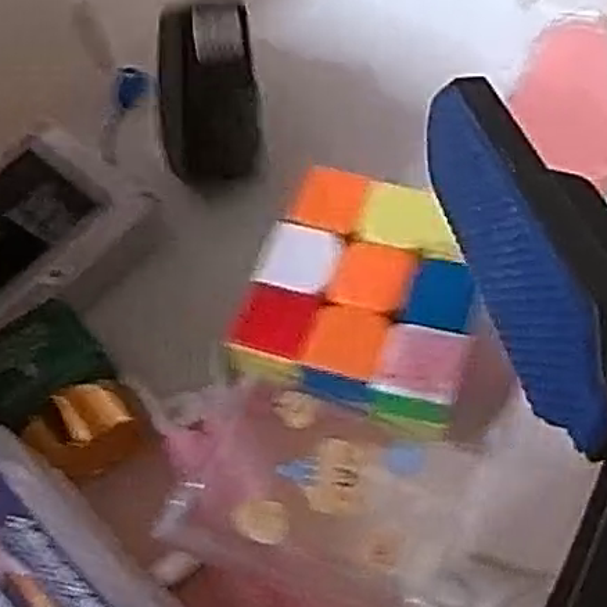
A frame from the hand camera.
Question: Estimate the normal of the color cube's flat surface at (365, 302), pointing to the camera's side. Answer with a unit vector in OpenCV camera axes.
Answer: (-0.08, -0.41, -0.91)

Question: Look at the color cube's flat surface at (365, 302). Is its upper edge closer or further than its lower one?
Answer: Further.

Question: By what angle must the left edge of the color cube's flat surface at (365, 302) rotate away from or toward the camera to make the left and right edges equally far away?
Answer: Turn it toward the camera by 2°.

